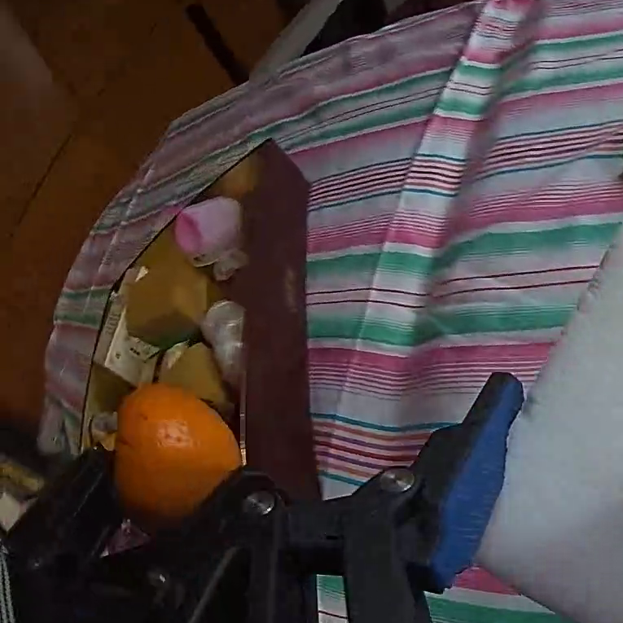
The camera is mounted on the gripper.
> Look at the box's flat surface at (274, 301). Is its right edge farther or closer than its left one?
farther
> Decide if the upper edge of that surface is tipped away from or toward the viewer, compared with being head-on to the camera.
away from the viewer
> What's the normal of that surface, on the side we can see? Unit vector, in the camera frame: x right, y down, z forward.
x=0.76, y=-0.42, z=-0.49
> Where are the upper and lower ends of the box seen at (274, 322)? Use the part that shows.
(285, 143) and (293, 501)
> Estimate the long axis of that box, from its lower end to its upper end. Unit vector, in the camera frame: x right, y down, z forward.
x=-0.04, y=-0.79, z=0.62
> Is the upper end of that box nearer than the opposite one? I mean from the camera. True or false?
false
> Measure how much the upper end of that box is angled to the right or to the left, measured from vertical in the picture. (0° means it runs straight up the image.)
1 degree to the left
